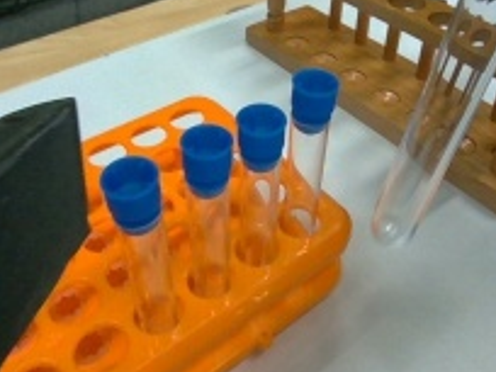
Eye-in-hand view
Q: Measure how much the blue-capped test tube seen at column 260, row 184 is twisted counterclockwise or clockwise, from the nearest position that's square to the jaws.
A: 3° clockwise.
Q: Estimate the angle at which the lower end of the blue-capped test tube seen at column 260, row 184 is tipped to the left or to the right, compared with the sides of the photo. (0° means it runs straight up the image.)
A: 2° to the left.
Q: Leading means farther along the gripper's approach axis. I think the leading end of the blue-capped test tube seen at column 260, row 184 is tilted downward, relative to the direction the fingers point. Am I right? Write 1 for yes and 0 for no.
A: 1
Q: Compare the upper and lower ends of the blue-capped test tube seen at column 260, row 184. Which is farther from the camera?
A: The lower end.
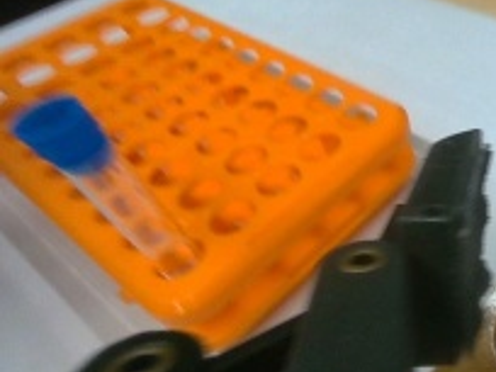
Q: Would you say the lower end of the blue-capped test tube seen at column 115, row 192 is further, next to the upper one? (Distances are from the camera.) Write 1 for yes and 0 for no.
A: 1
